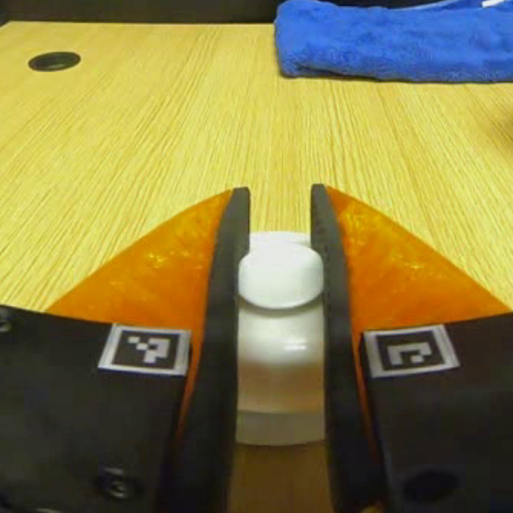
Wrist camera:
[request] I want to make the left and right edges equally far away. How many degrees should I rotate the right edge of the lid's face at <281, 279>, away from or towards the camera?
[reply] turn it 3° towards the camera
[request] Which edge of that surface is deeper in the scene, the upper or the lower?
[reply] upper
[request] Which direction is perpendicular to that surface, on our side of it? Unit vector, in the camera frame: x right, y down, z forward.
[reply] x=0.02, y=-0.67, z=-0.74
